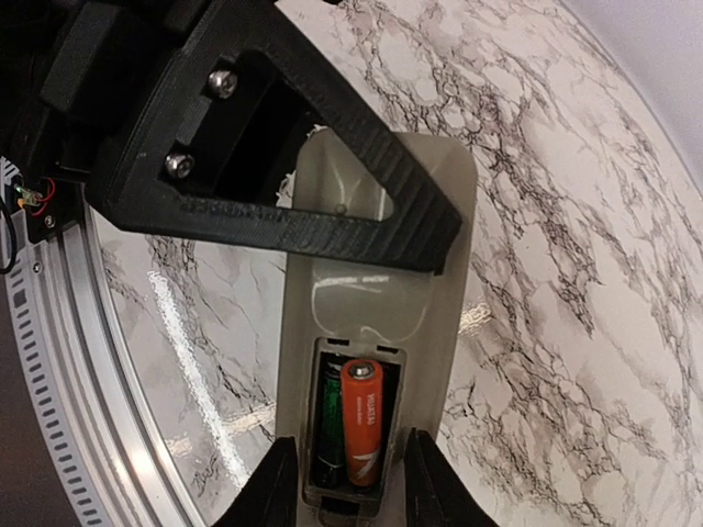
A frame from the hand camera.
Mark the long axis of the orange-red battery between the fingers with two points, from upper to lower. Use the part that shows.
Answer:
361,359 and 364,487
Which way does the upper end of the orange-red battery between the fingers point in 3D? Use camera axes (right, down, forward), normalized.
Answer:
[-0.04, -0.98, -0.21]
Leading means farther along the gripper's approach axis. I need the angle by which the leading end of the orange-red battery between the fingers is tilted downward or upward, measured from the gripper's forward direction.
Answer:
75° upward
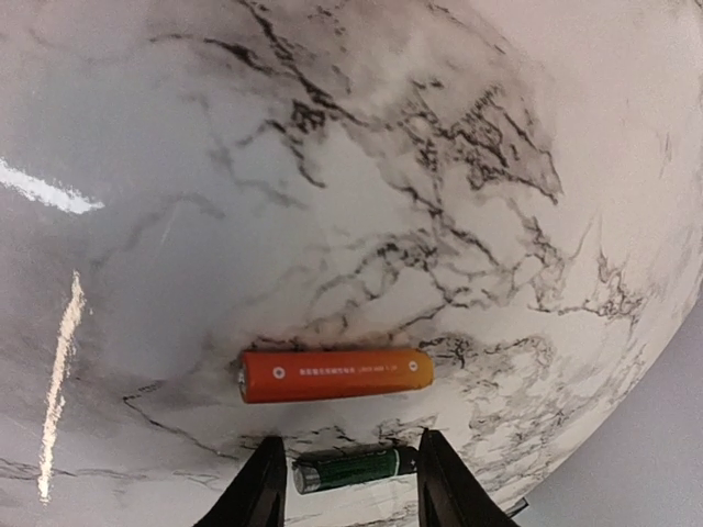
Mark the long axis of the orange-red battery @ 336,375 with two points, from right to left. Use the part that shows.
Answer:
433,365 and 238,379
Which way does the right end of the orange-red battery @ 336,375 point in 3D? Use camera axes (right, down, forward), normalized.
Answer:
[0.88, 0.06, 0.47]
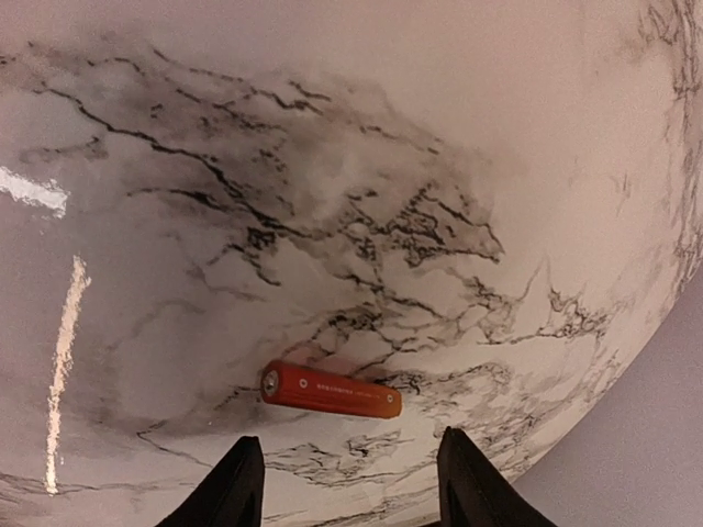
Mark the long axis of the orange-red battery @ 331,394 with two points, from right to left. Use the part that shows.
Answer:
401,406 and 261,378
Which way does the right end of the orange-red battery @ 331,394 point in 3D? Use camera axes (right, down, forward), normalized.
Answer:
[0.74, 0.36, 0.57]
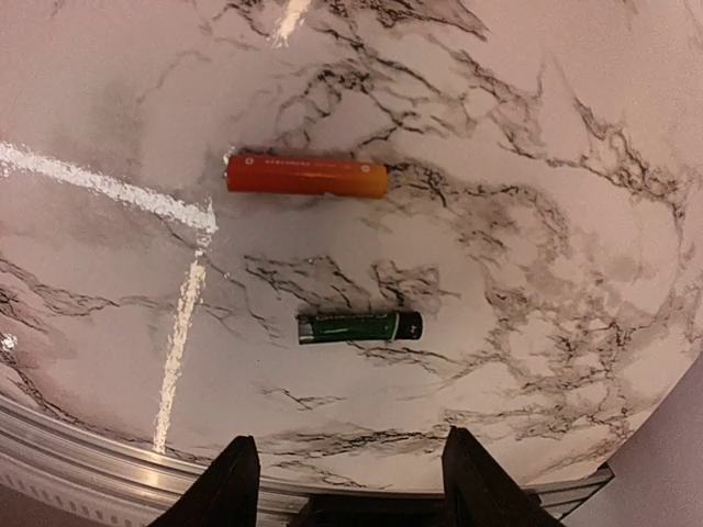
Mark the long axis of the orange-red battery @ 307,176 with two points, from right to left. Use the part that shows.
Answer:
387,180 and 226,174
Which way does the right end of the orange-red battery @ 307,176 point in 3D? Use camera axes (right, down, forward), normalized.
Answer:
[0.98, 0.02, 0.18]
